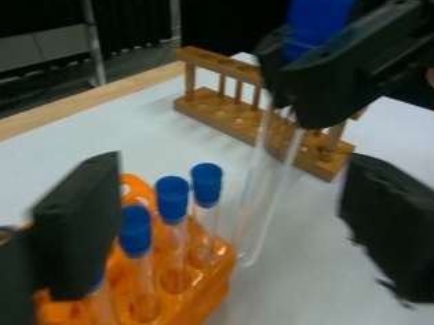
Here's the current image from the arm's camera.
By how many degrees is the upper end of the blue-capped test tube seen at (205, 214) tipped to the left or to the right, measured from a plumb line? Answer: To the right by 1 deg.
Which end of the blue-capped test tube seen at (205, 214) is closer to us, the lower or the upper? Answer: The upper end.
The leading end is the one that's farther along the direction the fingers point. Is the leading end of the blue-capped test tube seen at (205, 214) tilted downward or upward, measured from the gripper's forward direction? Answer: Downward.
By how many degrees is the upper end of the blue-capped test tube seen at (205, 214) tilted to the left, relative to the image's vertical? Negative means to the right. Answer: -3
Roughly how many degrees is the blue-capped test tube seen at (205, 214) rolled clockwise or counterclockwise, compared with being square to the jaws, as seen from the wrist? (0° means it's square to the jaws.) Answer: Clockwise by 2 deg.
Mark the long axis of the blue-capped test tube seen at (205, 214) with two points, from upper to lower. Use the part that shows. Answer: (208, 163) and (201, 268)
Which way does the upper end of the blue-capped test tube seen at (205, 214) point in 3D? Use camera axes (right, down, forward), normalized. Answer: x=0.07, y=-0.80, z=-0.59
